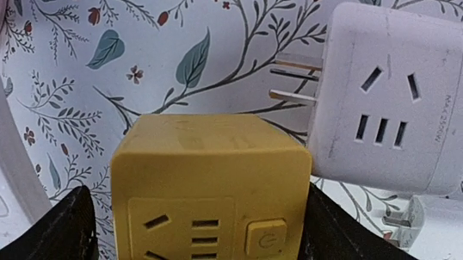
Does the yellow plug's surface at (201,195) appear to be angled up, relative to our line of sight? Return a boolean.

false

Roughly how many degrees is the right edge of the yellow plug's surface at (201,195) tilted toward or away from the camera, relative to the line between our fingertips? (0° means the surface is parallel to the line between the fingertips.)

away by 3°

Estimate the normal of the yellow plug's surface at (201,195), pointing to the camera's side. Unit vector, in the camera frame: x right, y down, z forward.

(0.18, 0.19, -0.96)

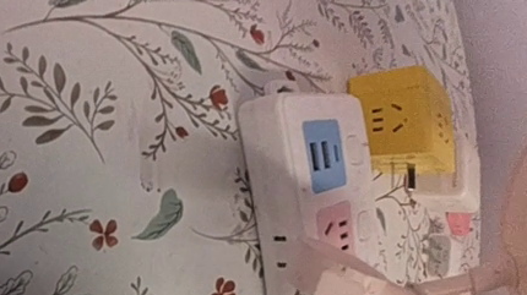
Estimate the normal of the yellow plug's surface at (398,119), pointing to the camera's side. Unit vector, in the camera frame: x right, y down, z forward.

(-0.67, -0.17, -0.72)

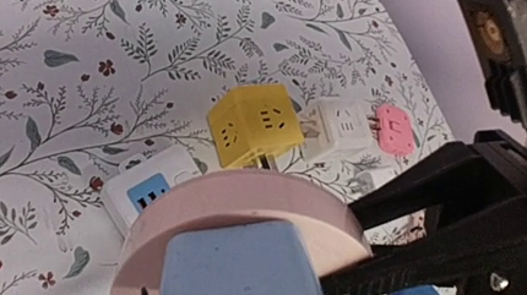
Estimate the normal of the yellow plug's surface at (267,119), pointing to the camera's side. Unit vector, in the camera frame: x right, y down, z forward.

(0.50, -0.33, -0.80)

